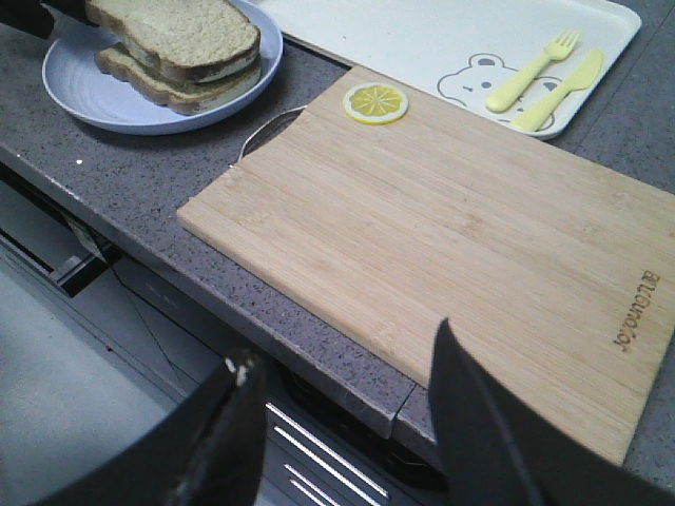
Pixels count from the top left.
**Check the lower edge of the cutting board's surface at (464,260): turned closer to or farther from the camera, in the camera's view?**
Closer.

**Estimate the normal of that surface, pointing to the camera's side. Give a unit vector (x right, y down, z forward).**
(-0.01, -0.59, -0.81)

